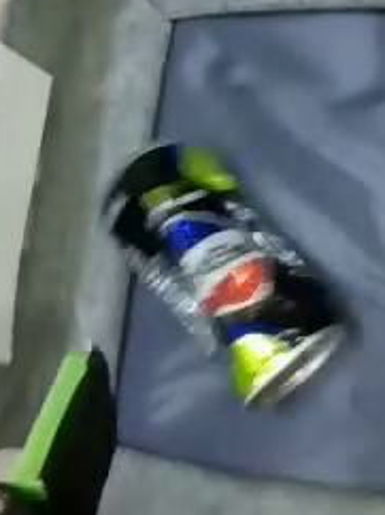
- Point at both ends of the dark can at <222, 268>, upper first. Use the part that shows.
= <132, 161> and <314, 373>
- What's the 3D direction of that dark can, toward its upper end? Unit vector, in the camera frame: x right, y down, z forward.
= [-0.63, -0.75, 0.22]
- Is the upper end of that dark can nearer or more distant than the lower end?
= more distant
